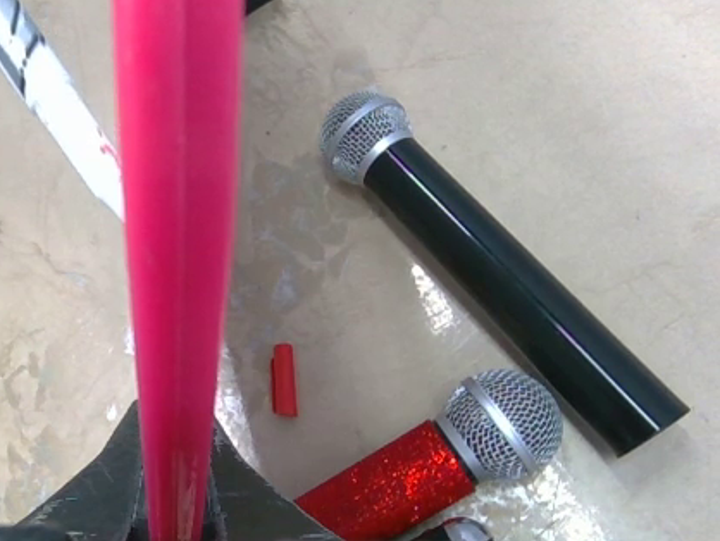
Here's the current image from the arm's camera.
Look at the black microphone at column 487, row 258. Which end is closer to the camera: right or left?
right
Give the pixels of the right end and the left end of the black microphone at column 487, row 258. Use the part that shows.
column 659, row 430 and column 335, row 107
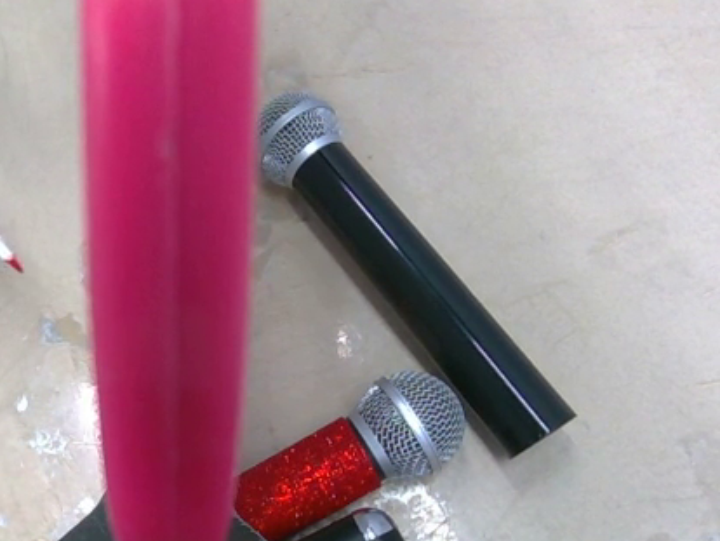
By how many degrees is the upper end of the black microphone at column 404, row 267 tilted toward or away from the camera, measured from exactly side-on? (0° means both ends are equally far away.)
away by 17 deg
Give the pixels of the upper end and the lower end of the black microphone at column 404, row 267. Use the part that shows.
column 268, row 104 and column 544, row 437
